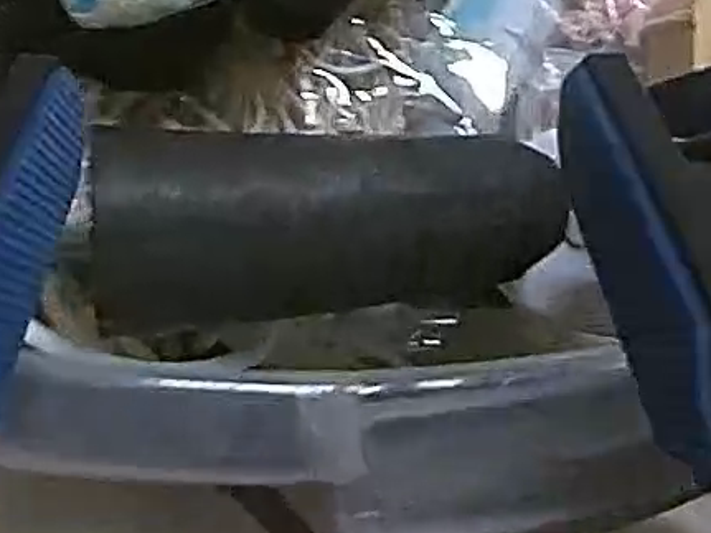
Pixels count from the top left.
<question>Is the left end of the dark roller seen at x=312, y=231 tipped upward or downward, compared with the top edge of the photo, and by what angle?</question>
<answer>4° down</answer>
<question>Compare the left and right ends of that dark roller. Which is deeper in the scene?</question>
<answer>Right</answer>
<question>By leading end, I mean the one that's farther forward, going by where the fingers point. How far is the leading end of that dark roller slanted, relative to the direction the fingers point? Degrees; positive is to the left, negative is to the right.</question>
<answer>-75</answer>
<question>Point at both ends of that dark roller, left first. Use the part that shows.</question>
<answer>x=53, y=238 and x=569, y=205</answer>
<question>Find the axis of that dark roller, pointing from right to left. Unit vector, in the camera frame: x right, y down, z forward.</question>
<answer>(-0.94, 0.08, -0.33)</answer>
